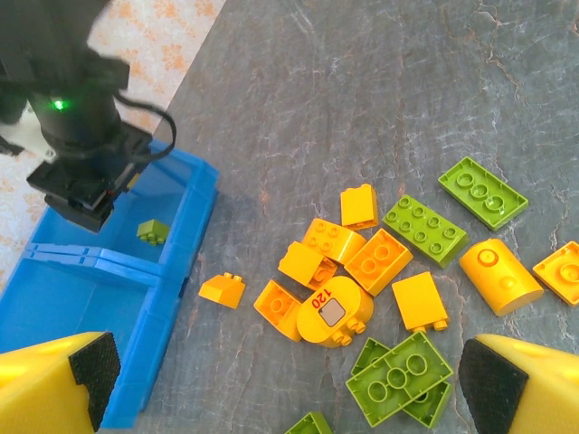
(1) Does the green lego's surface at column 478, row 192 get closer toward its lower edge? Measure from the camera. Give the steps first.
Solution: Normal (right, down, forward): [-0.50, -0.43, -0.75]
Result: yes
